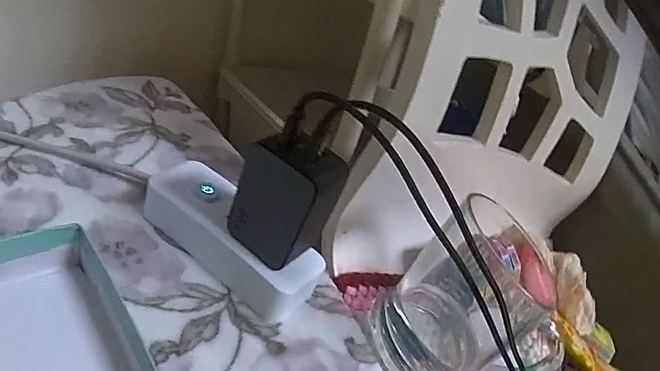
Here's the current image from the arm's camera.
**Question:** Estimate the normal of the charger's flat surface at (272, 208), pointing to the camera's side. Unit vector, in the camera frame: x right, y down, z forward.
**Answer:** [-0.45, 0.33, -0.83]

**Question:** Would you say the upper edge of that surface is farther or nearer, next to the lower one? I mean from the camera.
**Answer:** nearer

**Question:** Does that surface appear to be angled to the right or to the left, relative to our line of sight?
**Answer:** to the left

